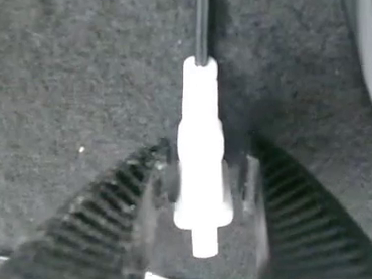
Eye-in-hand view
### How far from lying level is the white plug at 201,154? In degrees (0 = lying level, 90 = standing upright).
24 degrees

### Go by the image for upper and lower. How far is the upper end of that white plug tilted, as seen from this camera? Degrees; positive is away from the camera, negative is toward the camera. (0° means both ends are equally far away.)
-22

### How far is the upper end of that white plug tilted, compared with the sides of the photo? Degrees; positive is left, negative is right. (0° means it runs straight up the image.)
2

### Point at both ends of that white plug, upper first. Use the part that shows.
198,57 and 204,257

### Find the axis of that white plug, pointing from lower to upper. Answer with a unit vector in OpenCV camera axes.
[-0.04, -0.95, -0.32]

